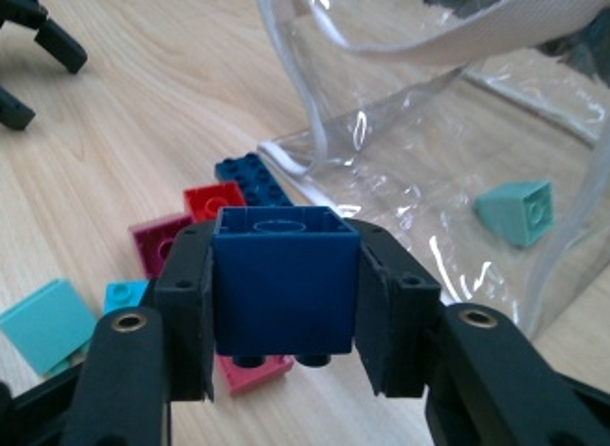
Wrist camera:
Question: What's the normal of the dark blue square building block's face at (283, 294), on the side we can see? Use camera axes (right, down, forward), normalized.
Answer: (0.13, 0.20, -0.97)

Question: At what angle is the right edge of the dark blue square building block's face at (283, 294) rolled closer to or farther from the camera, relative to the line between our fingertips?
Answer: 1° closer

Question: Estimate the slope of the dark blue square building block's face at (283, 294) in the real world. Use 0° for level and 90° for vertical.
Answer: 52°

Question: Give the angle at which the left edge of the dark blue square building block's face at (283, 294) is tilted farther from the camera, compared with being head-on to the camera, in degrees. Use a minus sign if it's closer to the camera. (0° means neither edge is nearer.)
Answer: -5

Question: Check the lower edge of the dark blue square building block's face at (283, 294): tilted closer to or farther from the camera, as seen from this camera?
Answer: farther

